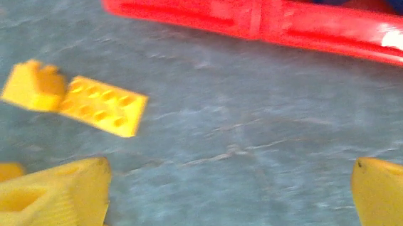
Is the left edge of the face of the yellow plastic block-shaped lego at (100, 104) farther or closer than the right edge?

Farther.

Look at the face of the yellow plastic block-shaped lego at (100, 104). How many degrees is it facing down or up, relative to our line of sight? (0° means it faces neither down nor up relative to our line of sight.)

Up by 7 degrees.

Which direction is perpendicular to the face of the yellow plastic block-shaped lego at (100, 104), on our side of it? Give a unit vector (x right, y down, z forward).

x=-0.31, y=-0.05, z=-0.95

